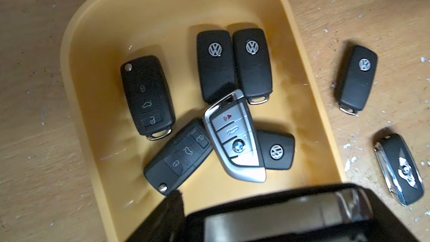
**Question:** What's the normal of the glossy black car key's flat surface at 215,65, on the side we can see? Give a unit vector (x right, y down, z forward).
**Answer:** [-0.01, 0.14, -0.99]

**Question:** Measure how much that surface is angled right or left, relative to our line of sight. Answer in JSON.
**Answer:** {"direction": "left", "degrees": 1}

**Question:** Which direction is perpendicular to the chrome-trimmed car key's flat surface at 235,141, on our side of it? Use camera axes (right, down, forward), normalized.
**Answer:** [-0.08, 0.11, -0.99]

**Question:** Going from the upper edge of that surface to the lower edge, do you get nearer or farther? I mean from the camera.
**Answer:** farther

